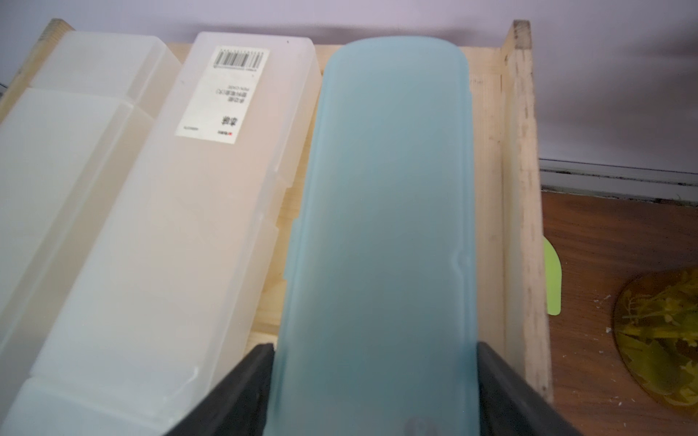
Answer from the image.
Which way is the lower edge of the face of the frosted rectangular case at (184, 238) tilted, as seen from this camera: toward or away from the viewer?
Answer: Toward.
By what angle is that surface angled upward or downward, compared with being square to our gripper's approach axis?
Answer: 45 degrees up.
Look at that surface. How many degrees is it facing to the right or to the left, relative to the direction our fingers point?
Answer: 0 degrees.
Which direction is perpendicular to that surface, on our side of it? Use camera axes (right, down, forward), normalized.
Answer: [-0.05, -0.32, -0.94]
